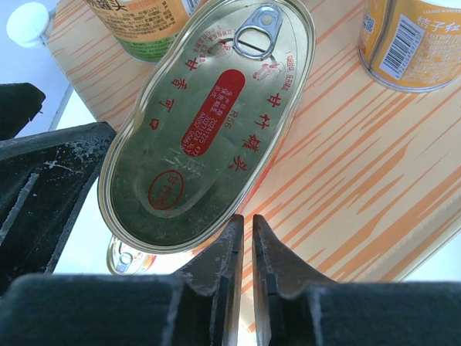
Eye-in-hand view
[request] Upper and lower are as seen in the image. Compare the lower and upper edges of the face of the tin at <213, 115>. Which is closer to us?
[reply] the lower edge
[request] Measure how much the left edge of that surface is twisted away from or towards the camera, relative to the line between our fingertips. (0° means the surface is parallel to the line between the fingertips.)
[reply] away from the camera by 3 degrees
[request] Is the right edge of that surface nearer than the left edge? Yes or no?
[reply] yes
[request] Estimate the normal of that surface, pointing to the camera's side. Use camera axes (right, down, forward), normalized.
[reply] [-0.11, -0.24, -0.96]
